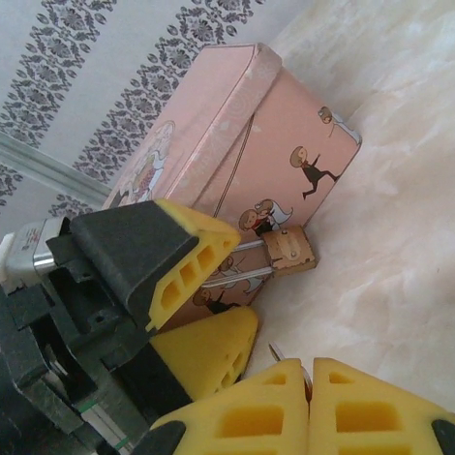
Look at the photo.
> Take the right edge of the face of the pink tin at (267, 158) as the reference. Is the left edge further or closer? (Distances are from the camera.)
closer
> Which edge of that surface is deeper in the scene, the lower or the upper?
the lower edge
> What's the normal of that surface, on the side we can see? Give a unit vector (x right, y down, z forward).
(0.22, 0.43, -0.88)
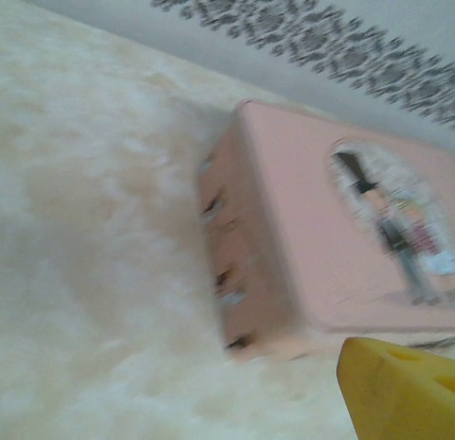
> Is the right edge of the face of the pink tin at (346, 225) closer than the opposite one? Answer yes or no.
no
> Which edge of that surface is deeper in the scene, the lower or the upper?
the upper edge
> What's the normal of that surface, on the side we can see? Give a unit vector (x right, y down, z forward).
(0.48, -0.50, -0.72)
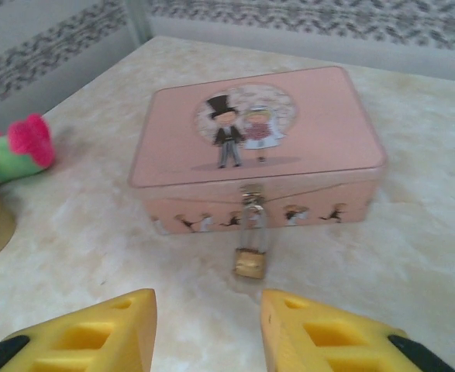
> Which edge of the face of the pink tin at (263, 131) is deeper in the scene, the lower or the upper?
the upper edge
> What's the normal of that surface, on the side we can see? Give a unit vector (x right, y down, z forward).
(-0.13, -0.64, -0.75)
